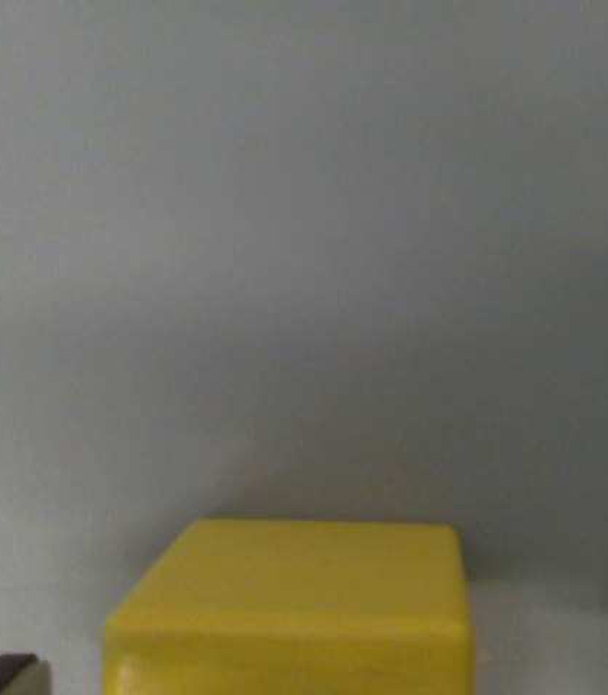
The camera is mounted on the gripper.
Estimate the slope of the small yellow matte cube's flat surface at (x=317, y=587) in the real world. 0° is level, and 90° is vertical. 90°
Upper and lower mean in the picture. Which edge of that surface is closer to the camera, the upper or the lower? The lower edge
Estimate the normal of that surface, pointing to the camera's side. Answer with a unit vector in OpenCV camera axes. [0.00, -0.99, -0.11]
